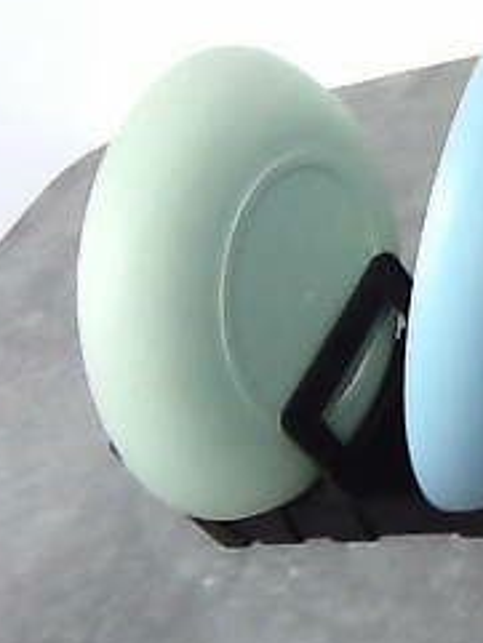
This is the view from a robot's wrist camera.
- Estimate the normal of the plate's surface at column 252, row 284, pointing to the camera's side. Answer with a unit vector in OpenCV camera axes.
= [0.80, 0.07, -0.60]
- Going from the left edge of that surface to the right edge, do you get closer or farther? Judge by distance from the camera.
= farther
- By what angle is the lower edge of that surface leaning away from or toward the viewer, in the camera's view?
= away by 6 degrees
